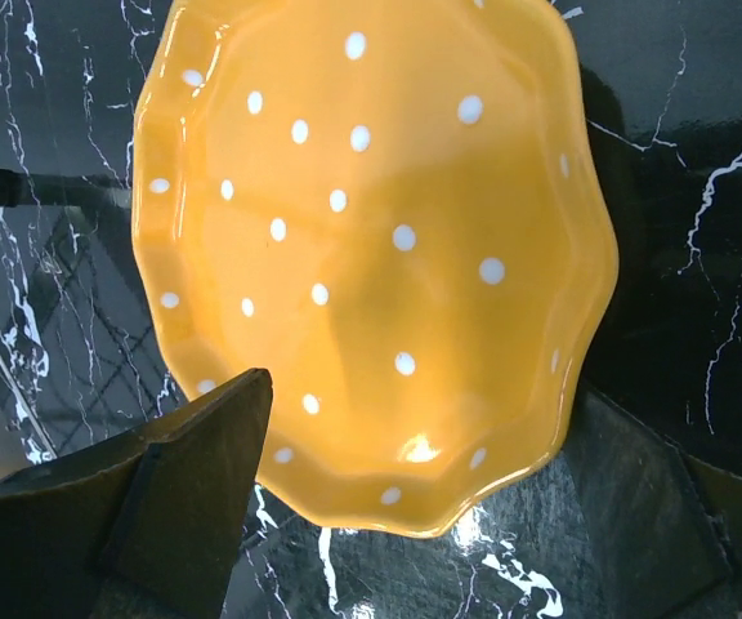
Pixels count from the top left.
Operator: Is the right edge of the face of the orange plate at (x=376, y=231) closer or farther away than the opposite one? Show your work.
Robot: Normal (right, down, forward): x=-0.57, y=0.15, z=-0.81
Result: Closer.
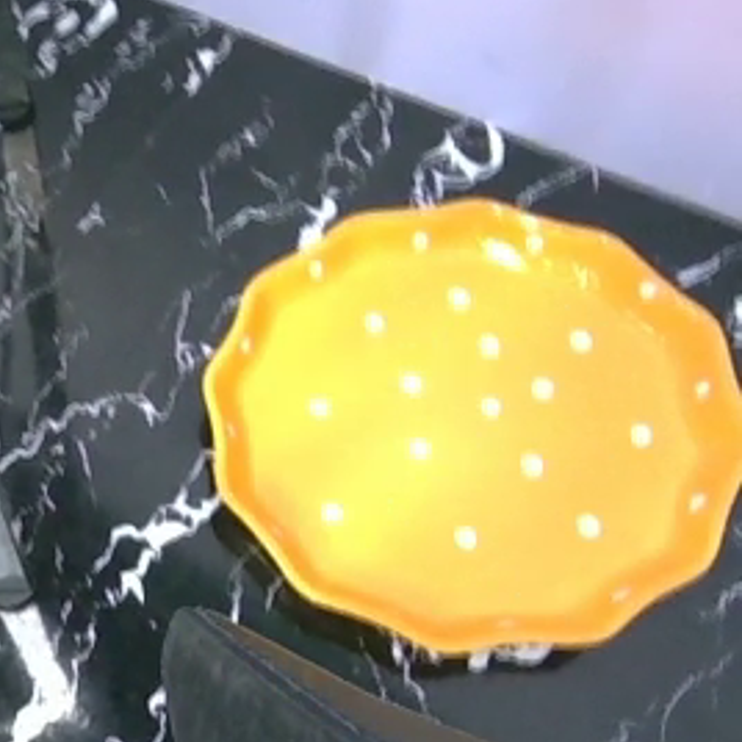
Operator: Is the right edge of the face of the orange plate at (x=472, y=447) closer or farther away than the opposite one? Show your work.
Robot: Normal (right, down, forward): x=0.14, y=-0.44, z=-0.89
Result: Farther away.
